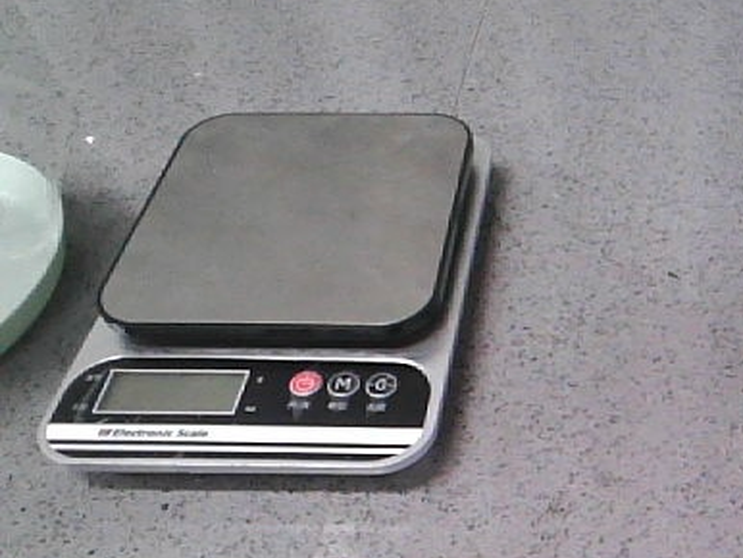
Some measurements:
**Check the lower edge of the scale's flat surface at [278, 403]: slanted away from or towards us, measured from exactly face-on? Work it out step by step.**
Normal (right, down, forward): [-0.23, -0.65, -0.72]
Result: towards us

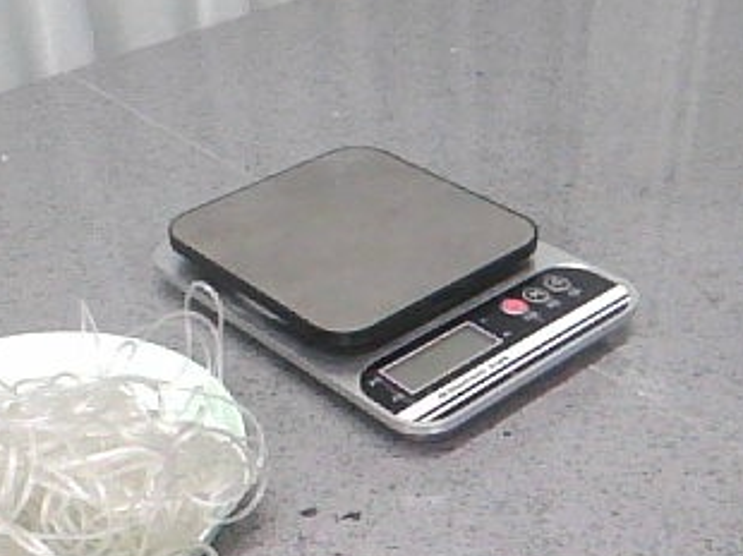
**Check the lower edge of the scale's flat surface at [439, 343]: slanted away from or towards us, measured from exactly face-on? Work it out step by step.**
Normal (right, down, forward): [0.05, -0.81, -0.59]
Result: towards us

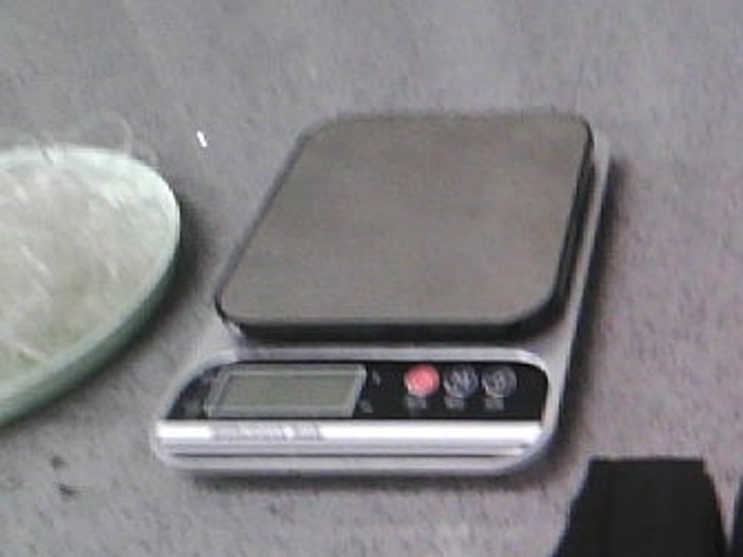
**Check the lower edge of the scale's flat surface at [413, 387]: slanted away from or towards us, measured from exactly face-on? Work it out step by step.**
Normal (right, down, forward): [-0.28, -0.65, -0.71]
Result: towards us

